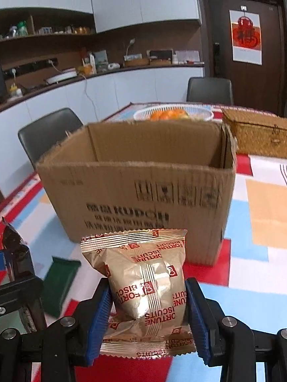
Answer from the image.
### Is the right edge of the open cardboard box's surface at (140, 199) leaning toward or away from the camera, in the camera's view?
toward the camera

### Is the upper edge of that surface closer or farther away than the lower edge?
closer

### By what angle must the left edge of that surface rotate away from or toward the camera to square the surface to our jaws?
turn it toward the camera by 16 deg

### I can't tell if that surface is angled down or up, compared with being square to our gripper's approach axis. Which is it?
down

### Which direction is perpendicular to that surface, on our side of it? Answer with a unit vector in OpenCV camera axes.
[-0.30, 0.60, -0.74]

